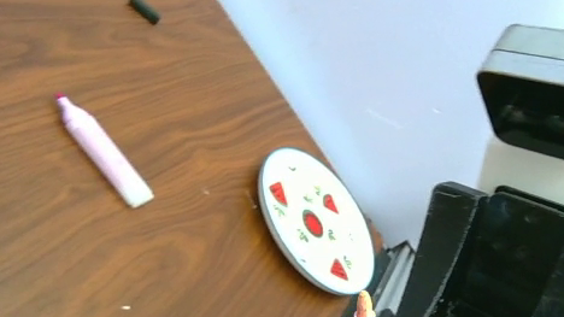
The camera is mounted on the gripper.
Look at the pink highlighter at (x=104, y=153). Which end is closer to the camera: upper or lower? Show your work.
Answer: Ends: upper (x=59, y=95); lower (x=143, y=204)
Axis, lower to upper (right, down, forward): (-0.55, -0.83, 0.07)
Result: the lower end
